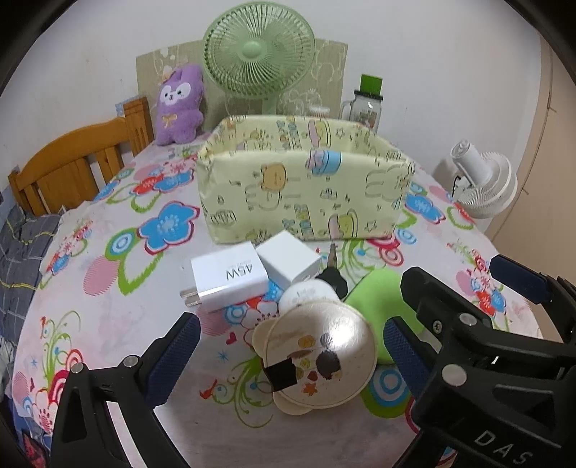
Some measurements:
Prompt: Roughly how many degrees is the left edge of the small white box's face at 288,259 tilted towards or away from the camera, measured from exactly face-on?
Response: towards by 4 degrees

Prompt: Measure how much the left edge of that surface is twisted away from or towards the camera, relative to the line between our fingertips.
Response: towards by 2 degrees

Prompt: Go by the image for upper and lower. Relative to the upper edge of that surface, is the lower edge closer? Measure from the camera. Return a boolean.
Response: true

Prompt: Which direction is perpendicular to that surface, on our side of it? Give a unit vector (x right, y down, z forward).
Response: (0.05, -0.73, -0.68)

